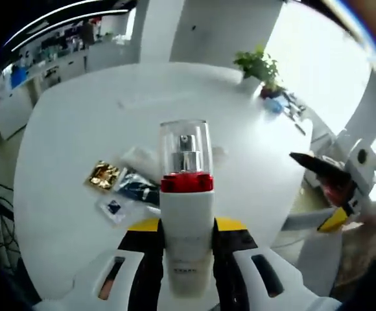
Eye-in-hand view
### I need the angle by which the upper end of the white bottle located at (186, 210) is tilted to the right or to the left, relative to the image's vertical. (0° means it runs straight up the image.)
3 deg to the left

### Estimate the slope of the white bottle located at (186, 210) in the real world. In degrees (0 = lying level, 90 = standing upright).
31 deg

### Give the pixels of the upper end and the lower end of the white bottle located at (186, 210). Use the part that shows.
(182, 120) and (190, 297)

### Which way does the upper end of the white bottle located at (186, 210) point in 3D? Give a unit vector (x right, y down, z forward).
x=-0.06, y=-0.99, z=0.12

